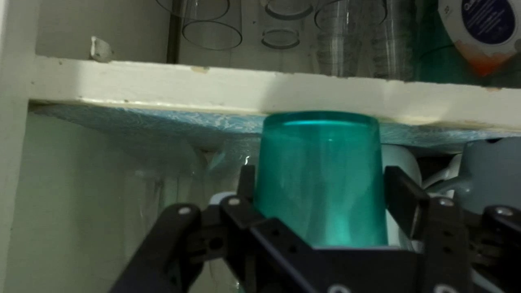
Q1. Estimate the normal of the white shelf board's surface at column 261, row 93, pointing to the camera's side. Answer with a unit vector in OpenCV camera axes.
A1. x=0.06, y=-0.03, z=-1.00

